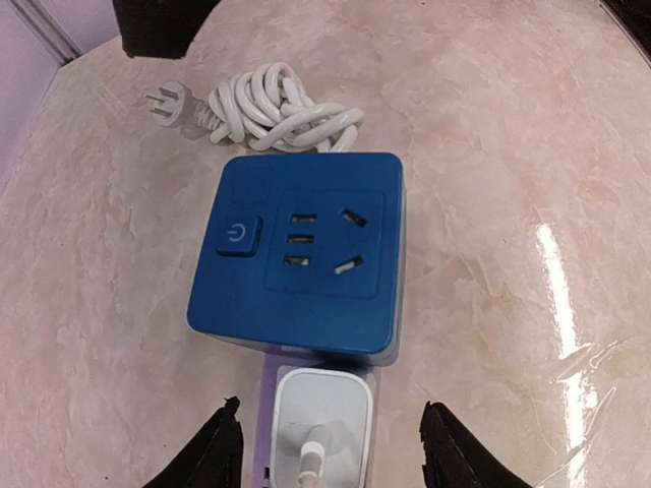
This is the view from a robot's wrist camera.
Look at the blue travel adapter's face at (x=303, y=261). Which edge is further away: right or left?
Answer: Left
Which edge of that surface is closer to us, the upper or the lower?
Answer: Lower
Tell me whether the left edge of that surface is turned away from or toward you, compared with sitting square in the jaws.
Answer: Away
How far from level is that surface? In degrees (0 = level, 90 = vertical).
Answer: 0 degrees
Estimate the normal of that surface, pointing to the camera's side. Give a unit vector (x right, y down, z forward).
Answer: [-0.22, -0.37, -0.90]
